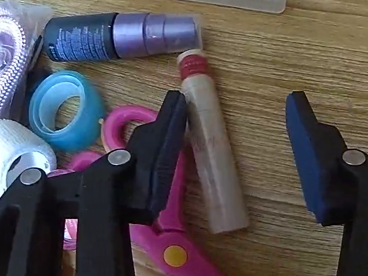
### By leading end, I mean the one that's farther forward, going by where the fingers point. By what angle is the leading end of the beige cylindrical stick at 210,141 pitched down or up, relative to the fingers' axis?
39 degrees up

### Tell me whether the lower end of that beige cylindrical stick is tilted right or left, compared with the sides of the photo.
right

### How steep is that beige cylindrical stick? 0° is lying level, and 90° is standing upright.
4 degrees

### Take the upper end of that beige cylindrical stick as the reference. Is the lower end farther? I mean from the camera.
nope

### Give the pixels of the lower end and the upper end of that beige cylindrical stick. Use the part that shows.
231,231 and 191,49

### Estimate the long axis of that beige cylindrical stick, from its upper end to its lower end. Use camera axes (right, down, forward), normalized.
[0.16, 0.95, -0.28]

